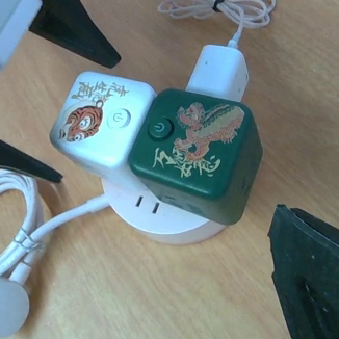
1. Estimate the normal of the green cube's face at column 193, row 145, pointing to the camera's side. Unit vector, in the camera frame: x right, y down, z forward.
x=-0.26, y=-0.34, z=-0.90
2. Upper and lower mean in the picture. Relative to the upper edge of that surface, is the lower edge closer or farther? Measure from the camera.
closer
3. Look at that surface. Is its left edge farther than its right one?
yes
